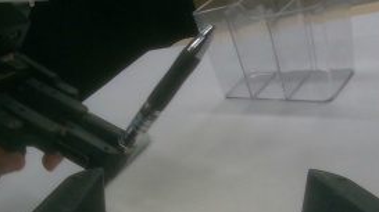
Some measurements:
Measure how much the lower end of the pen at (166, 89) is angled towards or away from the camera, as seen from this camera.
22° away from the camera
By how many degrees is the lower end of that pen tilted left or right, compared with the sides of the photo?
37° left
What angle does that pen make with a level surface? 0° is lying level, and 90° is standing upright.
31°
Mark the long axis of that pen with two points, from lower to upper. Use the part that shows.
(122, 147) and (213, 27)
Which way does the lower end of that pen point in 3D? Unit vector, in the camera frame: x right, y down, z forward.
[-0.61, 0.72, 0.34]
